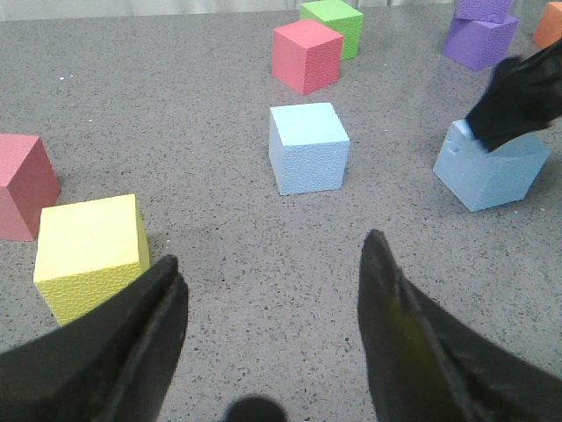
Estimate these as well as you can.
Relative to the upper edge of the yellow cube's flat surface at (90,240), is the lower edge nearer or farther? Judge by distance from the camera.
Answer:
nearer
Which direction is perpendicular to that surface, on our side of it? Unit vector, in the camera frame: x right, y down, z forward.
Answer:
[0.04, -0.69, -0.73]
